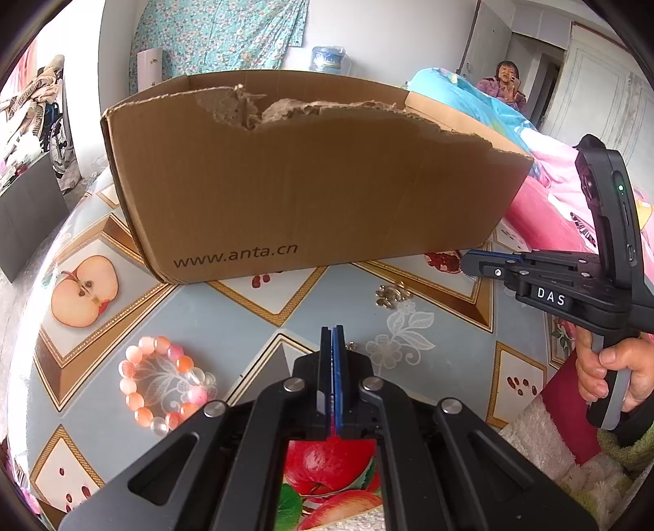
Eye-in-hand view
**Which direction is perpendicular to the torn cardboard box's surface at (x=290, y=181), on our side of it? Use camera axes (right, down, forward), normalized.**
(0.30, 0.74, -0.60)

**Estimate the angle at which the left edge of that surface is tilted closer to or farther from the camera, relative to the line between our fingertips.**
17 deg closer.

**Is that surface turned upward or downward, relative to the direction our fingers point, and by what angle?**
38 deg down.

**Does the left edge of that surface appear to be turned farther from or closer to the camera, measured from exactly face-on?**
Closer.

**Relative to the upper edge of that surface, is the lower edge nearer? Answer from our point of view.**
No.

